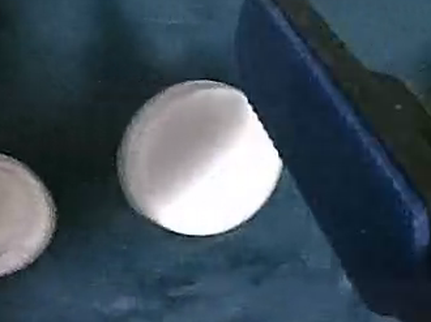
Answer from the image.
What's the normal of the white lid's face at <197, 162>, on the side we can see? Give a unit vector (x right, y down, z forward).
(0.43, 0.22, -0.87)
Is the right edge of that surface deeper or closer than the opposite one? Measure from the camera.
Deeper
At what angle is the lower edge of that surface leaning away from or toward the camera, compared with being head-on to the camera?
Away from the camera by 14°
